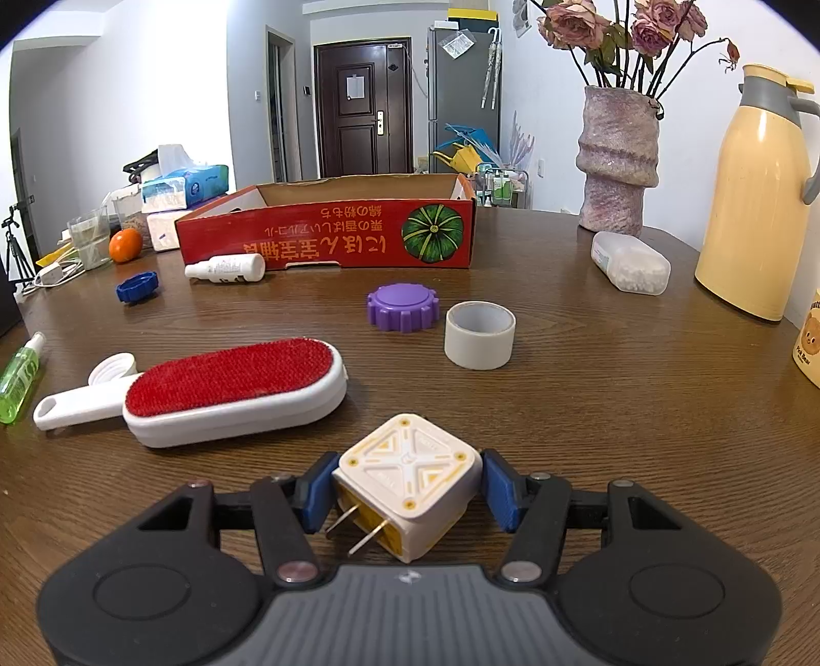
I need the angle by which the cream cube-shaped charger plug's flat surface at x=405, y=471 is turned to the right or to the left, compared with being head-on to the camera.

2 degrees to the left.

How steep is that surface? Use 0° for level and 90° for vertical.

0 degrees.

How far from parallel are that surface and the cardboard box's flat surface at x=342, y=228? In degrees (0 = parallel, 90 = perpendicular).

87 degrees.

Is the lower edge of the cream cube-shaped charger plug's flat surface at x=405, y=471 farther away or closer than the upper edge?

Closer.

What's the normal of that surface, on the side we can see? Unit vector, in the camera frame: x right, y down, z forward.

(-0.02, -0.87, -0.50)

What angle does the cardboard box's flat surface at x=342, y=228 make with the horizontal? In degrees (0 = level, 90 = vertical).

87 degrees.

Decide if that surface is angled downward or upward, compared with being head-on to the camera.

Downward.

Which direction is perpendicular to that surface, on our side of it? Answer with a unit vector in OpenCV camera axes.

(-0.06, 0.54, -0.84)

